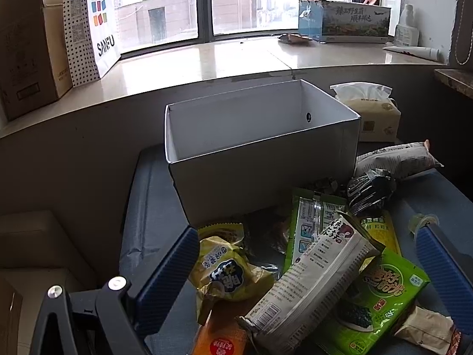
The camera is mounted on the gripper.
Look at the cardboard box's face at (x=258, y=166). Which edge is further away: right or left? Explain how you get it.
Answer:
Normal (right, down, forward): [0.26, 0.56, -0.79]
Result: right
